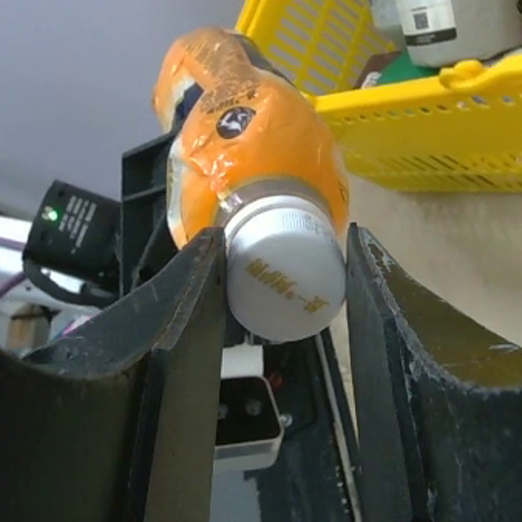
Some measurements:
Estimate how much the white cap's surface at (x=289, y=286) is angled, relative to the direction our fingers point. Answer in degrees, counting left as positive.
-1
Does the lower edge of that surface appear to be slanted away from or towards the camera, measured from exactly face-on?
away
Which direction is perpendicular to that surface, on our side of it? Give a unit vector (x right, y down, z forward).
(-0.02, 0.63, -0.77)
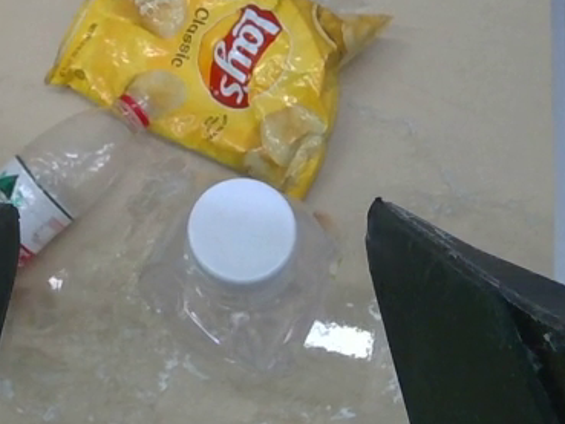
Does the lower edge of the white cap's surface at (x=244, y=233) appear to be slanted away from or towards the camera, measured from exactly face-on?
towards
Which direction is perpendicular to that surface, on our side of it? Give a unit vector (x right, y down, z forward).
(0.08, -0.29, -0.95)
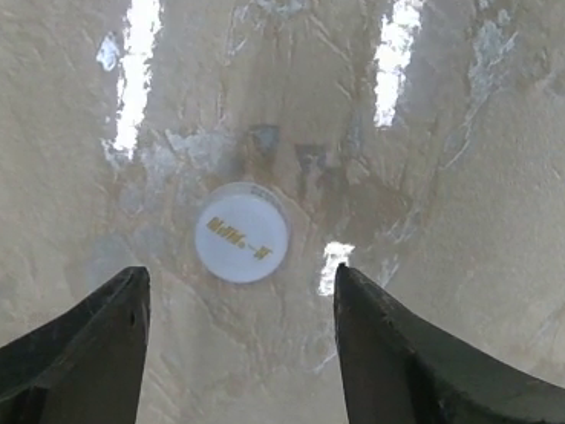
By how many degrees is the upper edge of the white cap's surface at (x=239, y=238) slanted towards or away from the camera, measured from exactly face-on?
20° towards
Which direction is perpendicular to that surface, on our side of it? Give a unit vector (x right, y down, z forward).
(-0.02, 0.30, -0.95)
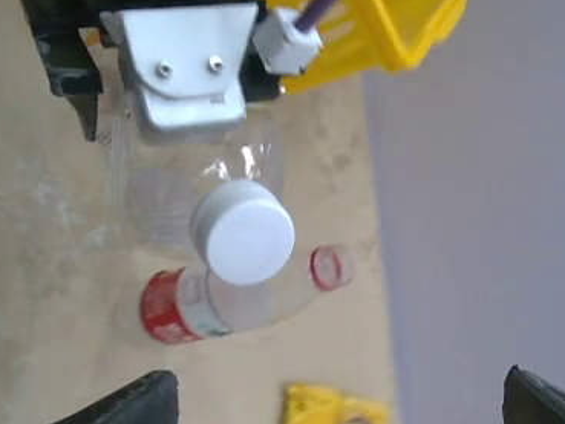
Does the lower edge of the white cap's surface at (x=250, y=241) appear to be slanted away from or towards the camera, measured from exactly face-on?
away
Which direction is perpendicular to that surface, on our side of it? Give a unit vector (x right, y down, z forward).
(0.32, 0.39, -0.86)
